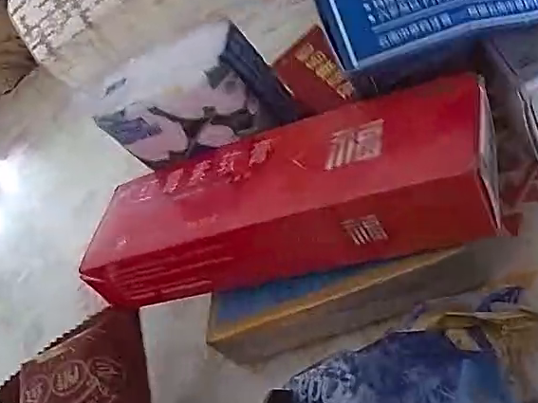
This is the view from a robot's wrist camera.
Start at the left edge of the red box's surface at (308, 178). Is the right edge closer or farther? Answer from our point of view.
closer
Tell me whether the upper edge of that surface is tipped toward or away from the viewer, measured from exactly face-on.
away
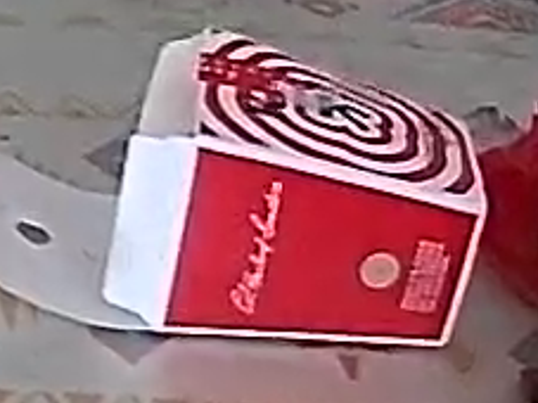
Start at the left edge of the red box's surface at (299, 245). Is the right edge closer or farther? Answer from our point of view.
farther
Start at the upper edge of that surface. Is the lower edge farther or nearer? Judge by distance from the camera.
farther
